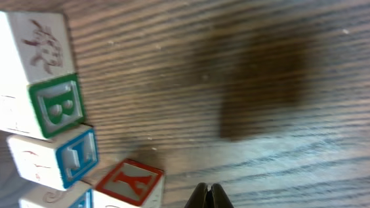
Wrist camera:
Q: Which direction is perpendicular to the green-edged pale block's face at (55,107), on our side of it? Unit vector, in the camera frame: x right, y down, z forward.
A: [0.94, 0.15, -0.31]
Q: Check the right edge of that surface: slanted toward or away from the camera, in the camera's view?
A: Away.
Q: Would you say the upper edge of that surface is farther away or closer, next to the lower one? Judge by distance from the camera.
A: Closer.
